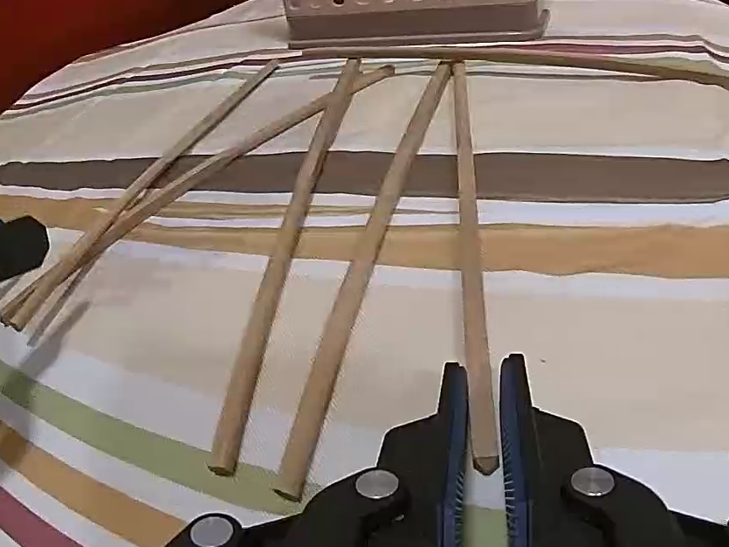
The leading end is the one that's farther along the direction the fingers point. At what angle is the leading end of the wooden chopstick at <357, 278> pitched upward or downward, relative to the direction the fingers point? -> up by 28 deg
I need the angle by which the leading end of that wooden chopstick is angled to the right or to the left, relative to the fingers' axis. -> right by 7 deg
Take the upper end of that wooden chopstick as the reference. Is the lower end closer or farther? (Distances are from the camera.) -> closer
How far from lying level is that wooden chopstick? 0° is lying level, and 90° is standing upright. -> 0 deg
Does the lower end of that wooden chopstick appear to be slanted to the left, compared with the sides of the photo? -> yes
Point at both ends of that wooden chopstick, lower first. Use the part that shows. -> <284, 496> and <443, 63>
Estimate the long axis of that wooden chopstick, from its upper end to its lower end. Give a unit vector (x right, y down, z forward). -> (-0.26, 0.71, -0.66)
